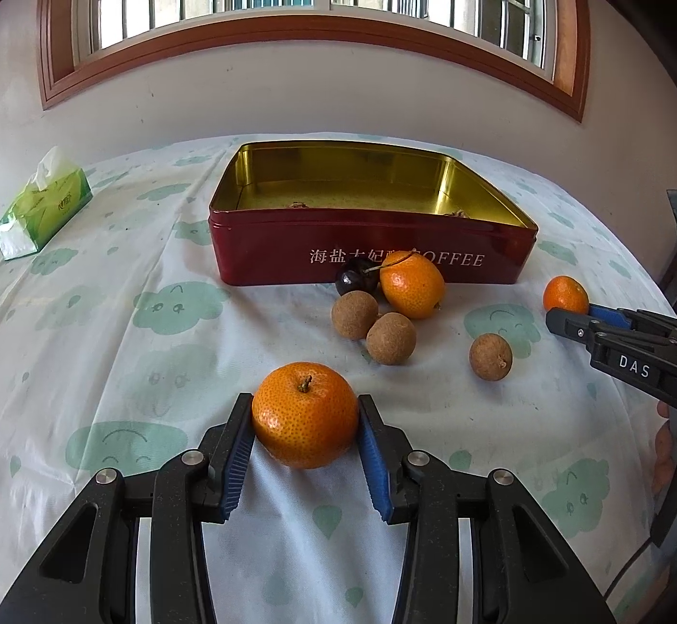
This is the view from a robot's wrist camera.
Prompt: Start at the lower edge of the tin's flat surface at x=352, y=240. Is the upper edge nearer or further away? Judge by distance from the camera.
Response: nearer

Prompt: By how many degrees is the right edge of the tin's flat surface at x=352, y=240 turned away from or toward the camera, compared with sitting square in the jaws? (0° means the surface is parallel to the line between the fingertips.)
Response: away by 3°

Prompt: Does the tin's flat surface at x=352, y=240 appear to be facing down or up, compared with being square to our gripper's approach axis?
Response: down

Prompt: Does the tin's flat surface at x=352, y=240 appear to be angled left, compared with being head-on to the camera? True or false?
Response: false

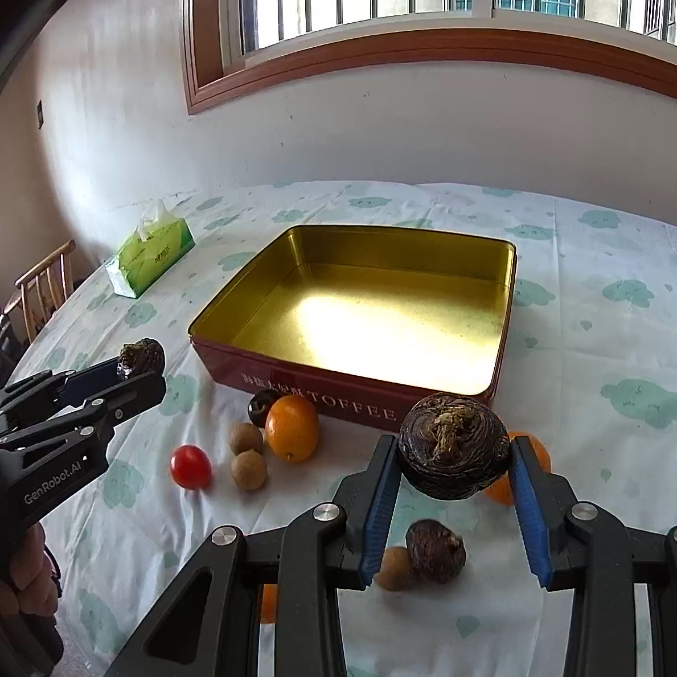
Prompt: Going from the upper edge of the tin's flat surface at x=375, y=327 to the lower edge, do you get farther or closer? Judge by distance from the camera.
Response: closer

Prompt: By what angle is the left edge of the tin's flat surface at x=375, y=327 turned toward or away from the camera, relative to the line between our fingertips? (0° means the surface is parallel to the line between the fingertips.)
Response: toward by 1°

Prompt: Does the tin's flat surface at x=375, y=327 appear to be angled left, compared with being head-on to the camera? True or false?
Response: true

